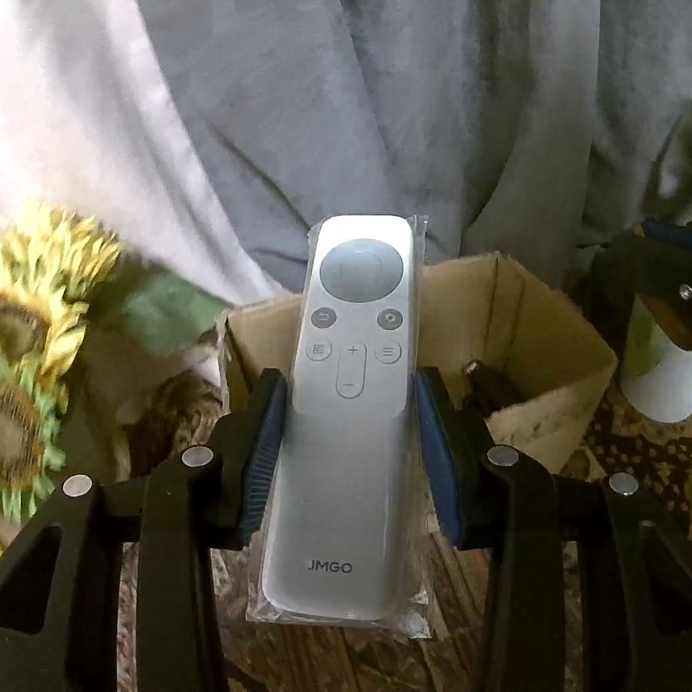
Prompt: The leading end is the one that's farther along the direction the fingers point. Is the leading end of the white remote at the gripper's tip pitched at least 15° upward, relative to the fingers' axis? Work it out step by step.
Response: Ends: upper x=368, y=214; lower x=324, y=618
Axis, lower to upper (right, down, forward): x=0.10, y=-0.88, z=0.47
Fingers: x=0.00, y=-0.43, z=0.90
Result: Yes.

